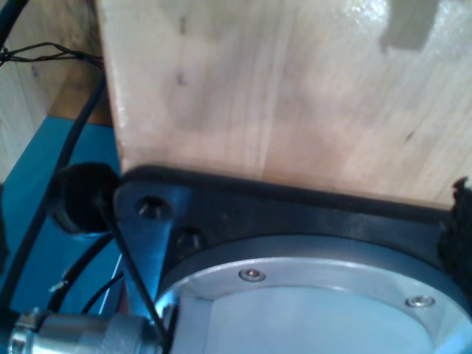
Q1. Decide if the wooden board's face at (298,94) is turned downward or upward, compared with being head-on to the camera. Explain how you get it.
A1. Normal (right, down, forward): (-0.11, 0.71, -0.70)
Result: down

